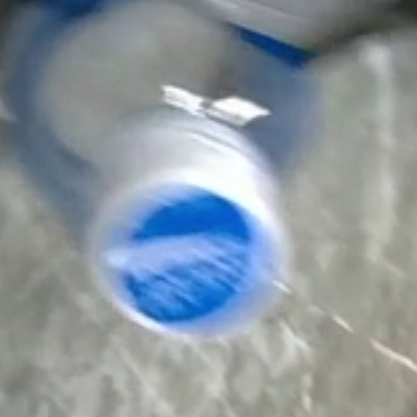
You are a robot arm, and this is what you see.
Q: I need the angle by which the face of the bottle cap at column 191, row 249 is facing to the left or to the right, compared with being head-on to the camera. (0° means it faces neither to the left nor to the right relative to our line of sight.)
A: right by 7°
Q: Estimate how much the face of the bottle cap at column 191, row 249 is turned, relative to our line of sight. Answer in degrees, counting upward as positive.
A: -23
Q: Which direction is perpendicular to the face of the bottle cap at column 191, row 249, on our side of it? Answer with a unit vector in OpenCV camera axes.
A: x=0.12, y=0.36, z=-0.93
